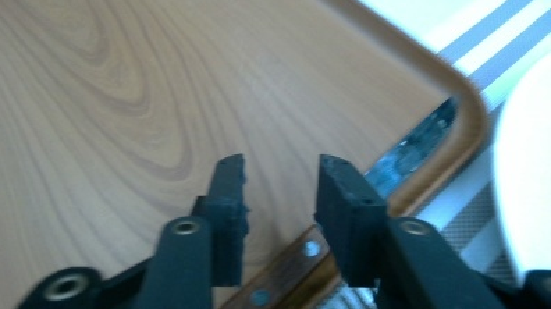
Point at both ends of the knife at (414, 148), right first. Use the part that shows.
(459, 103) and (374, 188)
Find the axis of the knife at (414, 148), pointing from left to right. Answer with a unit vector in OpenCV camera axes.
x=0.73, y=-0.60, z=0.33
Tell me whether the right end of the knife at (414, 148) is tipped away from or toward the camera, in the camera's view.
Away from the camera
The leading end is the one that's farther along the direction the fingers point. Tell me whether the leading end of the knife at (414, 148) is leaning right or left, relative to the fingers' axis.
Right
